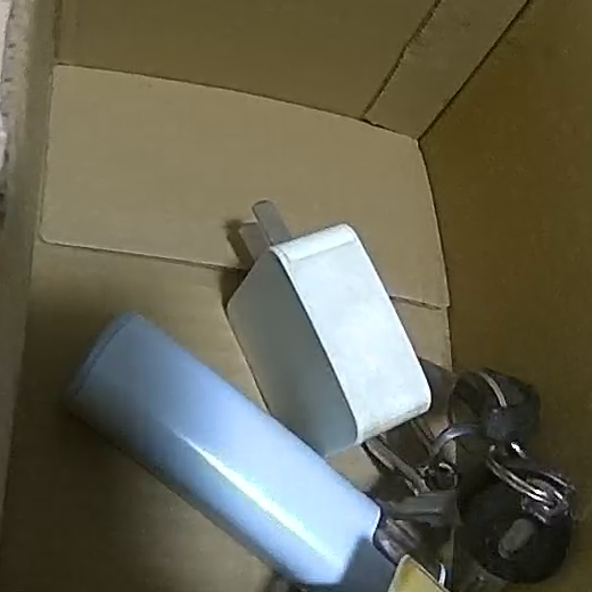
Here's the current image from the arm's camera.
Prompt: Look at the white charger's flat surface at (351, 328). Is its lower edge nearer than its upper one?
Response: yes

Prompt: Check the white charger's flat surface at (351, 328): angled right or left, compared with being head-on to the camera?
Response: right

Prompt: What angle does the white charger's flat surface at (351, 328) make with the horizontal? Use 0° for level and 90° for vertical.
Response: 8°

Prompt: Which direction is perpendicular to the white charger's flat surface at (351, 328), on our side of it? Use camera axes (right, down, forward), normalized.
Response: x=0.31, y=-0.33, z=-0.89

